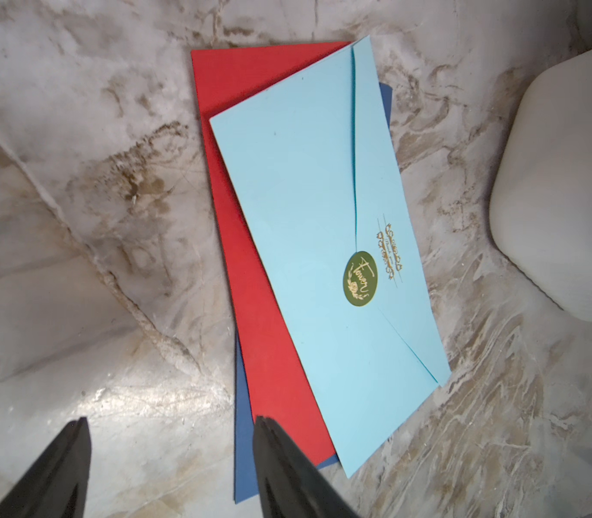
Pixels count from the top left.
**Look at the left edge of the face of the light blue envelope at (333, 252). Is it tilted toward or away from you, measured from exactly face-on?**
Toward me

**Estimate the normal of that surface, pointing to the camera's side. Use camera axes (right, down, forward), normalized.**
x=0.70, y=0.06, z=-0.71

